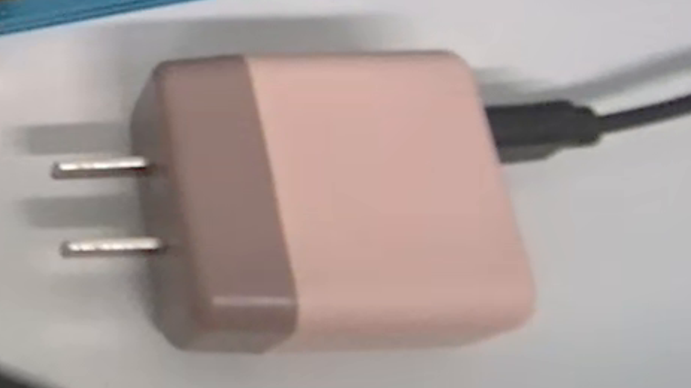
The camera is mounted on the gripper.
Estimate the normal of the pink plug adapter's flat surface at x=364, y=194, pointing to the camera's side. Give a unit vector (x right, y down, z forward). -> [0.35, -0.29, -0.89]
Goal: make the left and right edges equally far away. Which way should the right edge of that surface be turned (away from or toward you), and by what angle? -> turn it toward me by 22°
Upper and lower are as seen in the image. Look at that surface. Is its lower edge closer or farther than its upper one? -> closer
